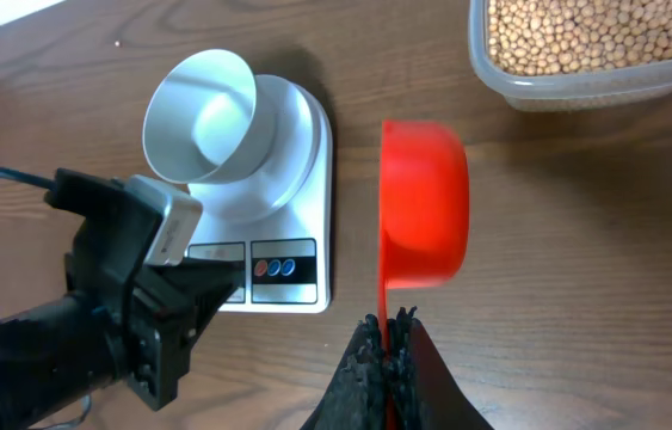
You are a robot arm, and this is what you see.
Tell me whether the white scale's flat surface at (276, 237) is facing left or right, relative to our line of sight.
Left.

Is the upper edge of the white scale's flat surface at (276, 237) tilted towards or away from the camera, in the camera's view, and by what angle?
2 degrees away.

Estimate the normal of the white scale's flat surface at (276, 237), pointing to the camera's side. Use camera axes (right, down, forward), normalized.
[-0.44, -0.07, -0.89]

